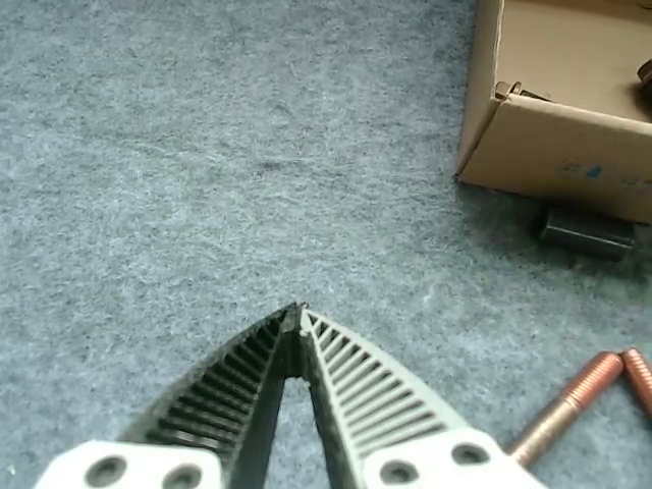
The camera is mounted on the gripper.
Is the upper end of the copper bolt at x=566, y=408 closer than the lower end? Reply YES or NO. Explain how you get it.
Ends: upper x=616, y=353; lower x=516, y=461
Axis, lower to upper (right, down, forward): [0.78, -0.54, 0.32]
Result: NO
